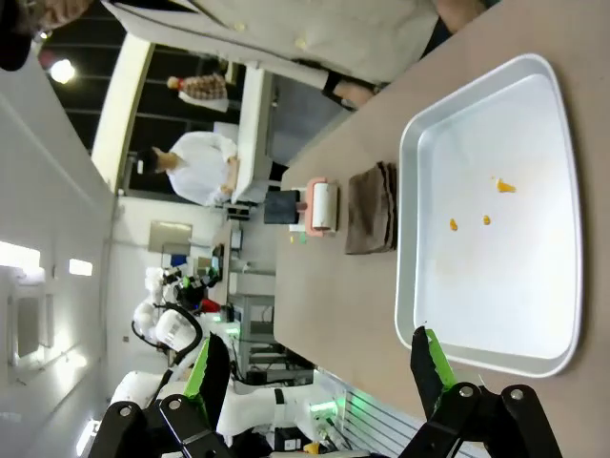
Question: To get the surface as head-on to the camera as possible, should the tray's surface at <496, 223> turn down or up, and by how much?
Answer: Turn it down by 9 degrees.

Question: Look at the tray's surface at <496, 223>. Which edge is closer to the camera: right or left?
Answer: Right.

